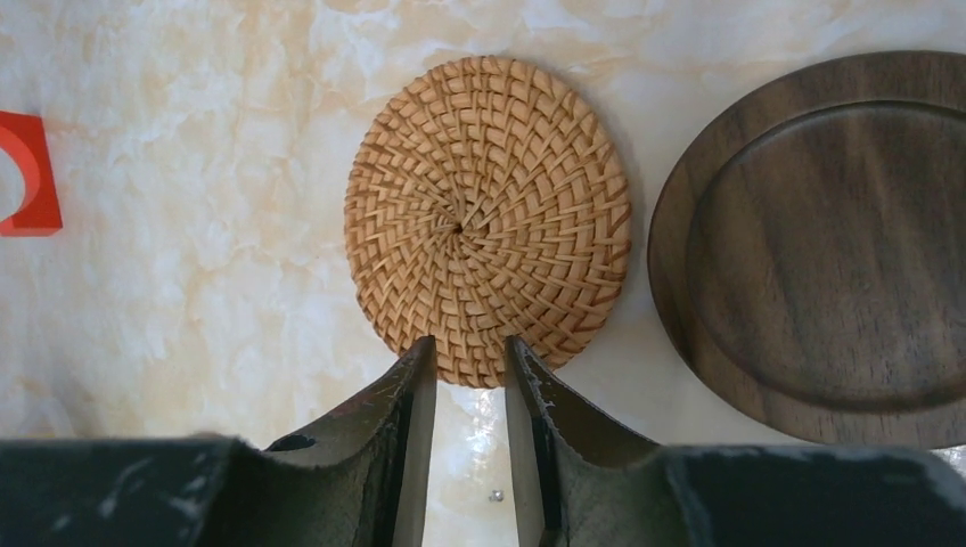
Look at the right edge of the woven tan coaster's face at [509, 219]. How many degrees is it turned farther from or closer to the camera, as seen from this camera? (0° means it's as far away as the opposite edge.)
26° closer to the camera
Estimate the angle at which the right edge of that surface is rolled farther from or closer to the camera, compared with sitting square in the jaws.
30° closer to the camera
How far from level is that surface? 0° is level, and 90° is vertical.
1°
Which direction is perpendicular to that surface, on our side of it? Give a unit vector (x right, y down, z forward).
x=-0.49, y=0.08, z=-0.87
